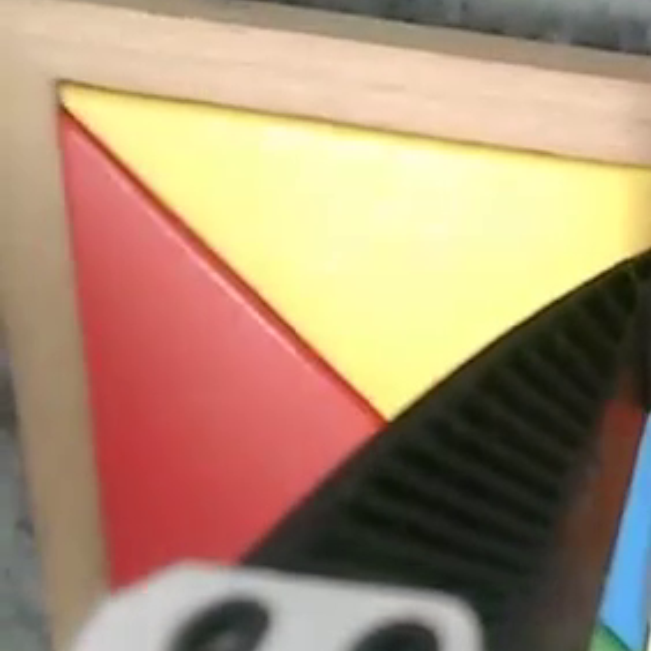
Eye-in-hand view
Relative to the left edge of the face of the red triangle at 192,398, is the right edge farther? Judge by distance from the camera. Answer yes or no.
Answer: No.
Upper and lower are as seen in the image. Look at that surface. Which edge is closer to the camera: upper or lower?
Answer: The upper edge.
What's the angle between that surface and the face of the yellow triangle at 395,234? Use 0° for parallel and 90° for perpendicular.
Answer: 2°.
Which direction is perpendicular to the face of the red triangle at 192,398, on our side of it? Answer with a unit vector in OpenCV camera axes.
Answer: [-0.34, 0.59, -0.74]
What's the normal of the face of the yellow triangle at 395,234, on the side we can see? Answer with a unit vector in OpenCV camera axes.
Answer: [-0.35, 0.60, -0.72]
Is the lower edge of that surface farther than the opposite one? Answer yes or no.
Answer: Yes.
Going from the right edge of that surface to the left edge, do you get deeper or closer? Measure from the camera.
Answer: Deeper.
